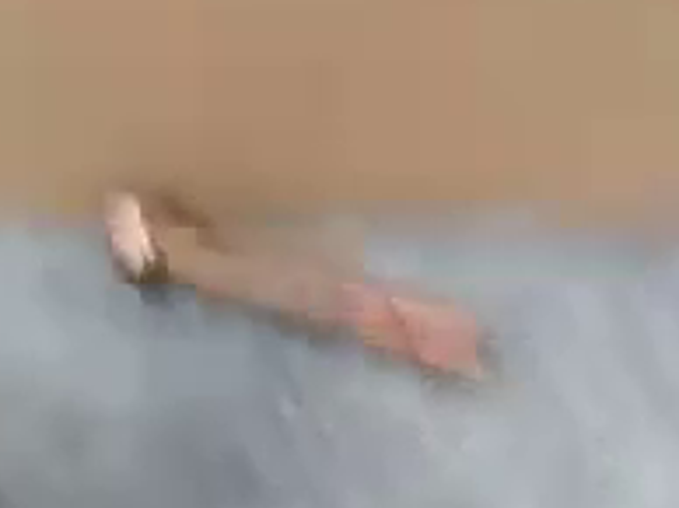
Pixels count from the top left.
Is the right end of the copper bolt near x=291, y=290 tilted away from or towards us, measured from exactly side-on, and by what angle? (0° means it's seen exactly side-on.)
9° towards us.
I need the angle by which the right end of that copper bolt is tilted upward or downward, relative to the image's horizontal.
17° downward.
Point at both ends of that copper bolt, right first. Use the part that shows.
x=492, y=353 and x=97, y=229
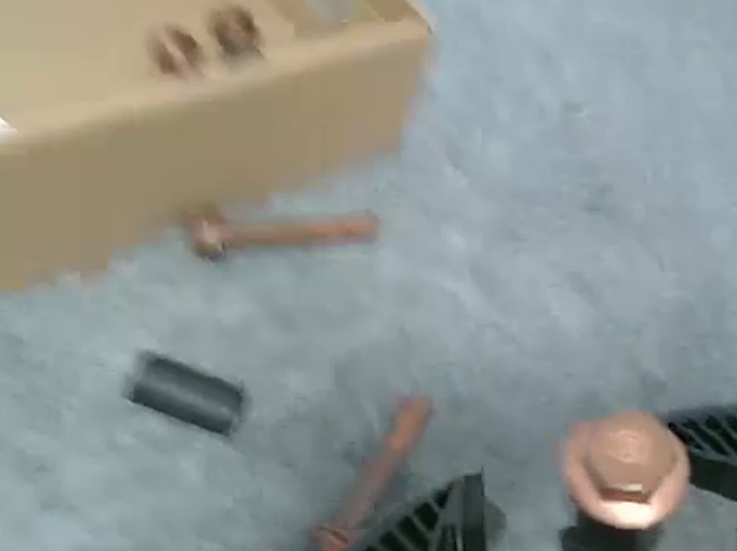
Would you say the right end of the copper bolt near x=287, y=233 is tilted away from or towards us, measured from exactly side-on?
Away from us.
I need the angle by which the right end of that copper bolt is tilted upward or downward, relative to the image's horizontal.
3° upward.
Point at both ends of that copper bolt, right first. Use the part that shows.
x=379, y=229 and x=188, y=238
